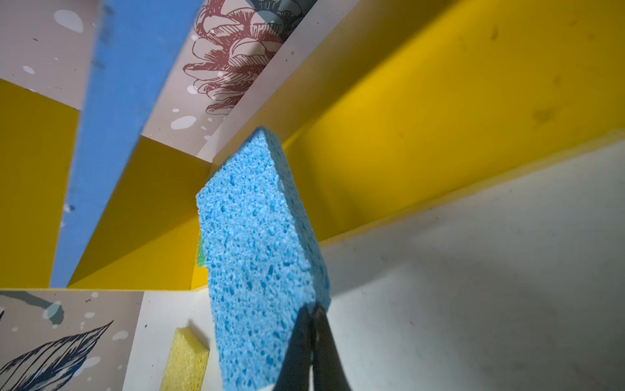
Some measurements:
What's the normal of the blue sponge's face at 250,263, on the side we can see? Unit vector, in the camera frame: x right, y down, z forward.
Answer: (-0.56, -0.20, -0.80)
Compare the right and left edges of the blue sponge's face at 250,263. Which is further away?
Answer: Left.
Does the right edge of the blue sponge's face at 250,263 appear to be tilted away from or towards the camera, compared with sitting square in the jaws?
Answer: Towards.
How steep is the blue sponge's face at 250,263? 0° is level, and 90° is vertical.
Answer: 11°.
